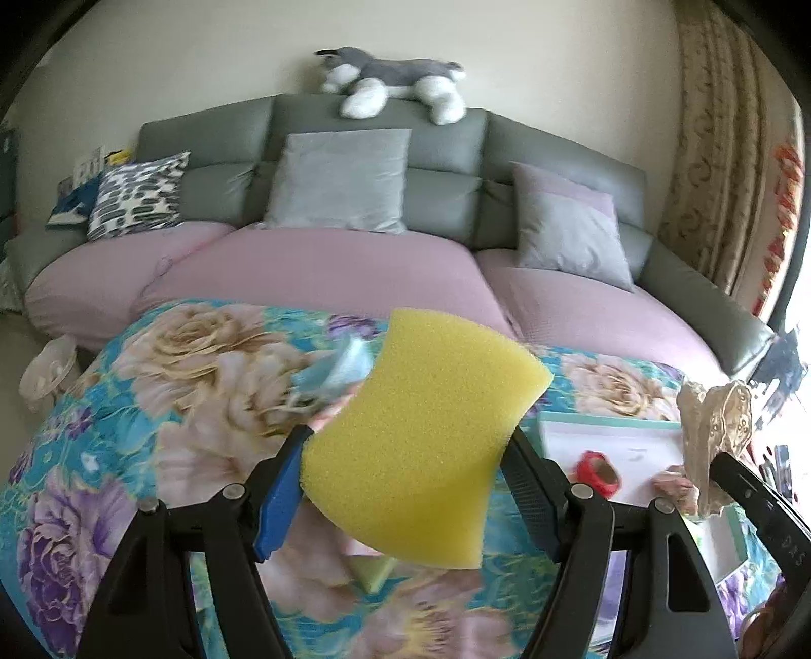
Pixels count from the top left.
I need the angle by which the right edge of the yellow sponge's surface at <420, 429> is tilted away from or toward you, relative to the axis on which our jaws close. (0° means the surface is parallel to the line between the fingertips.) 0°
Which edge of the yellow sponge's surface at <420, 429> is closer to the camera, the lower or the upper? lower
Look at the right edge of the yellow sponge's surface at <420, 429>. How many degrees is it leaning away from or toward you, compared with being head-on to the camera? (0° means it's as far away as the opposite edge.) 3° away
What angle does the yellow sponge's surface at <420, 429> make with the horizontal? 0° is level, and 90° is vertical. 22°
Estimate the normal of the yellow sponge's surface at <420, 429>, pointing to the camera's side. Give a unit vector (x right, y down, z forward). [0.01, -0.58, -0.81]
